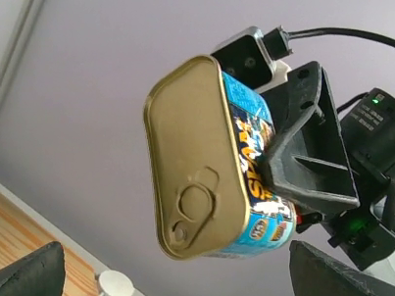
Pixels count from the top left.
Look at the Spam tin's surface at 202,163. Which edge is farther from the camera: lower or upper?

The upper edge.

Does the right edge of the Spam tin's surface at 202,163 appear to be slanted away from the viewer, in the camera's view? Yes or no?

No.

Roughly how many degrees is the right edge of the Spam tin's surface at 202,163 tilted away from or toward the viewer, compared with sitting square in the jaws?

Toward the viewer by 41°.

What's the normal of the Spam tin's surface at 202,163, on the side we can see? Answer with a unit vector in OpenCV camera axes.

x=-0.62, y=-0.26, z=-0.74

